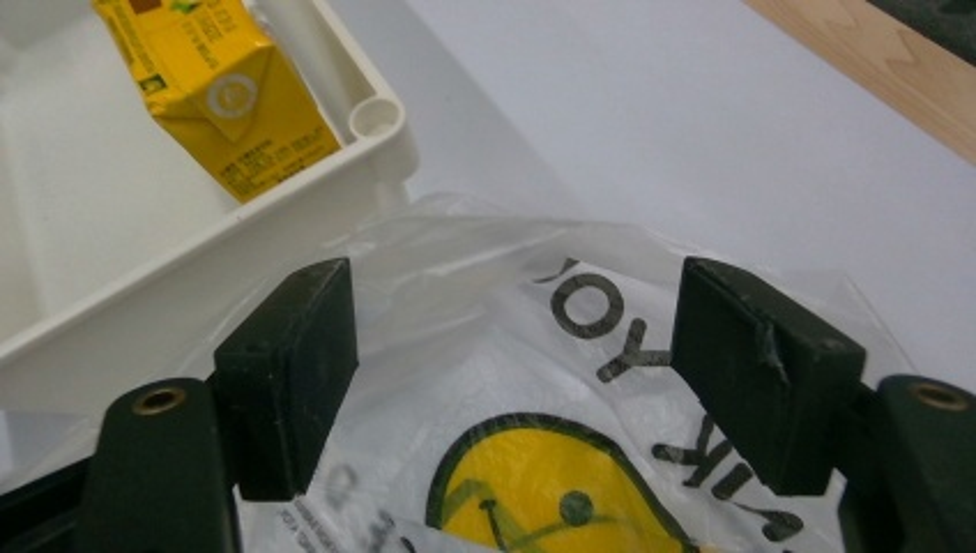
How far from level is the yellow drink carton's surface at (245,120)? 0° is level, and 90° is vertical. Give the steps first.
Normal (right, down, forward): [0.55, 0.72, -0.43]
Up: [-0.12, -0.41, -0.91]
Result: 88 degrees
